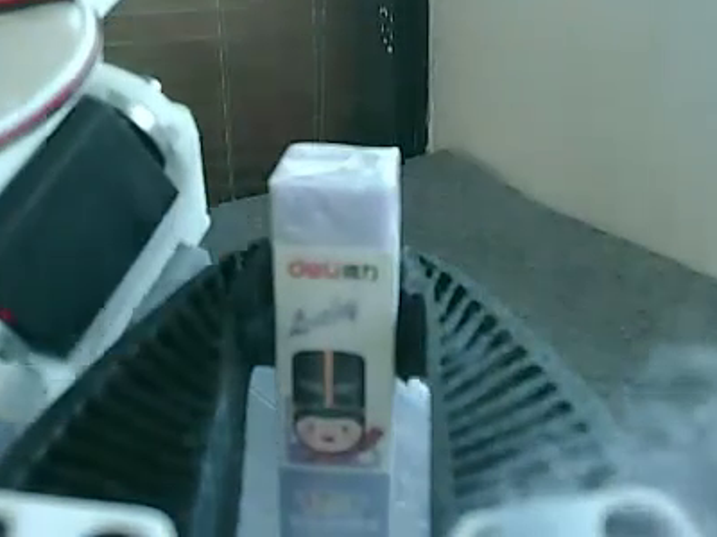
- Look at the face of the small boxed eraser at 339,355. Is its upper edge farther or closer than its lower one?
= closer
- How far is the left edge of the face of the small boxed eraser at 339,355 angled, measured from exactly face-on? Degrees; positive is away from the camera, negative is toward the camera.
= 8
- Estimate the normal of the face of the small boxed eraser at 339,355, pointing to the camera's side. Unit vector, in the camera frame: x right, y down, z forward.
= (-0.10, 0.37, -0.93)
